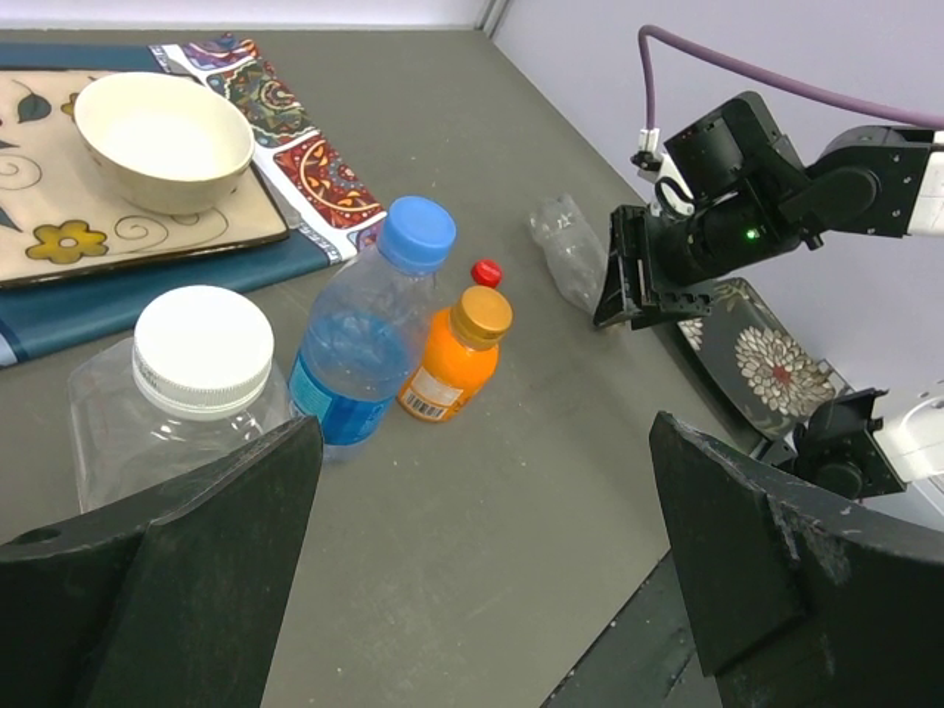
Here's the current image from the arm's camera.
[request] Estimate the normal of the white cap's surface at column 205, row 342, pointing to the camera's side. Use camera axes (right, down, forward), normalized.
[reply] (0.42, -0.51, -0.75)
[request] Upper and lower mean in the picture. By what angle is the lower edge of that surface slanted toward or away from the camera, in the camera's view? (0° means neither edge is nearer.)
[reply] Toward the camera by 31°
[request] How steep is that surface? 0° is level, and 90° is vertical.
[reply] 2°
